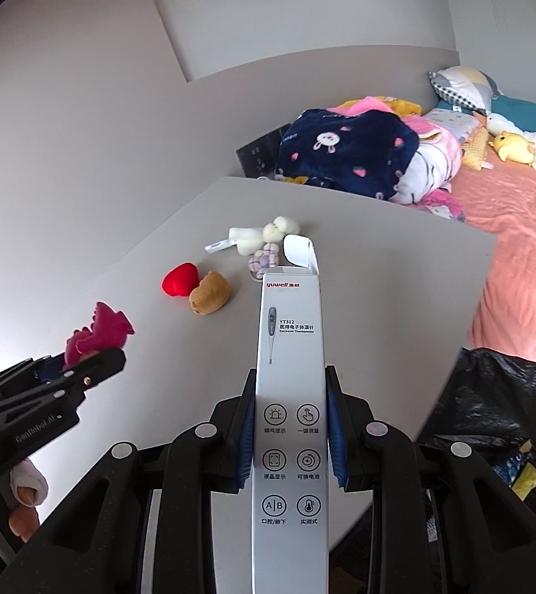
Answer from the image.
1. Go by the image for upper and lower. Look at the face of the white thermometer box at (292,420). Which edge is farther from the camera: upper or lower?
The upper edge
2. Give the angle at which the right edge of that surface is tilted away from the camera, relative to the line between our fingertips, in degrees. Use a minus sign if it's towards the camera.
-1
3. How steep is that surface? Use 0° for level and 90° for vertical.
15 degrees
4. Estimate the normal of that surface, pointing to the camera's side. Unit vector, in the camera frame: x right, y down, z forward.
(-0.08, -0.55, -0.83)
